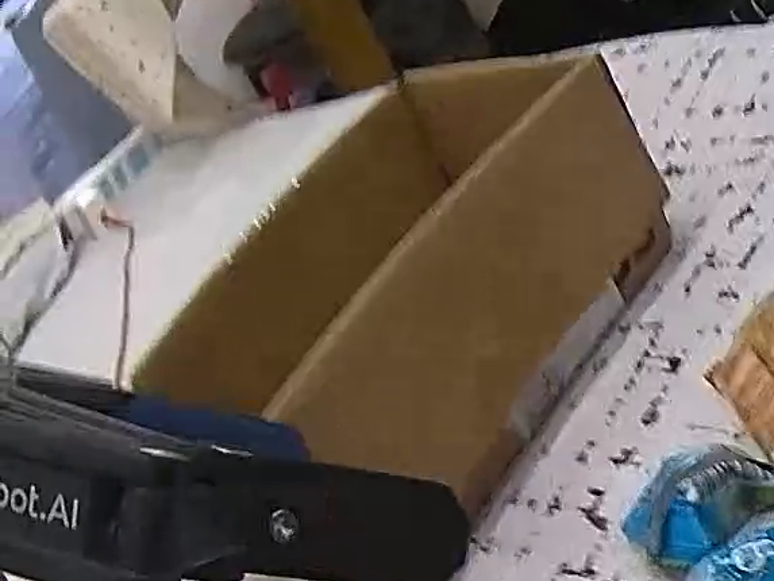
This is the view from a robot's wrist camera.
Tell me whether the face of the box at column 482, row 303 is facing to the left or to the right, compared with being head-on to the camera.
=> Right
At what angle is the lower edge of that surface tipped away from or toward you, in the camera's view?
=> 0 deg
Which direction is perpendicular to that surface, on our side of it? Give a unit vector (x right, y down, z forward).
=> (0.45, -0.02, -0.89)
